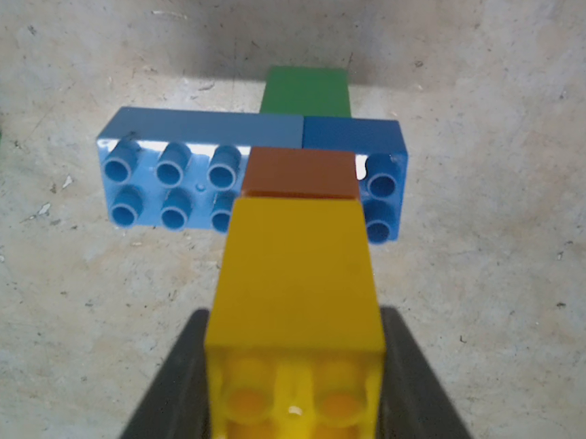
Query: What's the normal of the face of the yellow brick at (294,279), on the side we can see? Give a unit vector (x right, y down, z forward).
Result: (0.02, -0.75, -0.67)
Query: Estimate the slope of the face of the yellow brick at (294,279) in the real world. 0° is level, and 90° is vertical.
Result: 89 degrees
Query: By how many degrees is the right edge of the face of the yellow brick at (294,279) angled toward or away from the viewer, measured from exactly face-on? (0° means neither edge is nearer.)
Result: 2 degrees away
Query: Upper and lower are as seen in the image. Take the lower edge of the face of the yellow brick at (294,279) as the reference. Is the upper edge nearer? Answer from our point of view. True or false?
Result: False
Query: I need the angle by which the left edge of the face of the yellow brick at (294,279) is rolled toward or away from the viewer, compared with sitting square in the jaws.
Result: 1 degree toward
